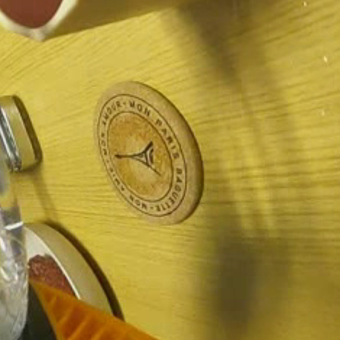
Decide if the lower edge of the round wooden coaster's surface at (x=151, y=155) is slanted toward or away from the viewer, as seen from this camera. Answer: Away.
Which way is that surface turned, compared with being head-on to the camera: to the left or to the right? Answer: Left.
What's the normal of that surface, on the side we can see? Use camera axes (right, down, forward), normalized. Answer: (-0.73, 0.32, -0.60)
